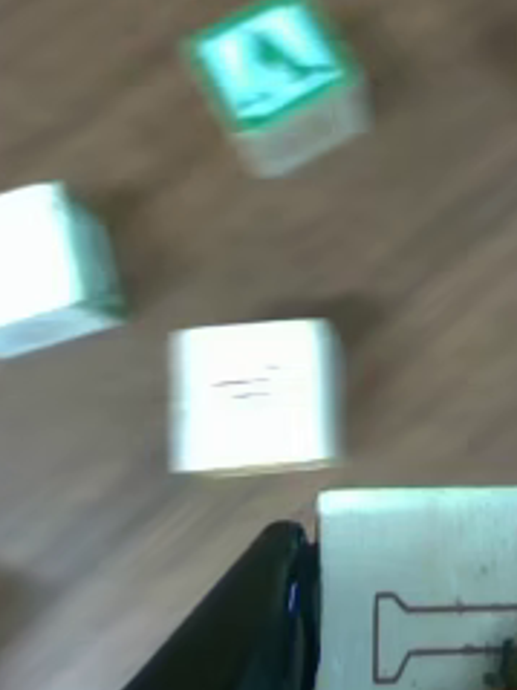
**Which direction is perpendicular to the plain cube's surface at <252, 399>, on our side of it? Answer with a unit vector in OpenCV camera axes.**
(-0.16, -0.17, -0.97)

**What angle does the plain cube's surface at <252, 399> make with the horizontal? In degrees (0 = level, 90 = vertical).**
2°

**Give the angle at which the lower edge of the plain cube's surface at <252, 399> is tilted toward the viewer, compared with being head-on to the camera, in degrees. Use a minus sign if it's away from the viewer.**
7

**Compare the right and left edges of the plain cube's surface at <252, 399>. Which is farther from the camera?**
left

